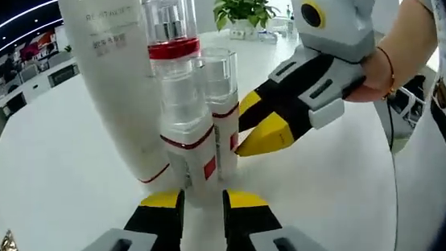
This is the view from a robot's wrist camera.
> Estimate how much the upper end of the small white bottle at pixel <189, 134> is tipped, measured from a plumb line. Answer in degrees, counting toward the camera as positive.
-9
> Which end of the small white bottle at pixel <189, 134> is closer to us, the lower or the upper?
upper
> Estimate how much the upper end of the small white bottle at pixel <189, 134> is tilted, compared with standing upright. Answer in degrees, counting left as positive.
2
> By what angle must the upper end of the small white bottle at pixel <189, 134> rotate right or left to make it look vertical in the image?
turn it 13° right
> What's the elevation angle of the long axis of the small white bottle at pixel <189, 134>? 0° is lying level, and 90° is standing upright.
80°
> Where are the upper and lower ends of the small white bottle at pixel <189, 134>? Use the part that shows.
<174, 64> and <205, 203>
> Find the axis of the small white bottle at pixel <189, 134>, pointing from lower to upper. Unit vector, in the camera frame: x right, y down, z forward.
x=-0.10, y=-0.87, z=-0.47
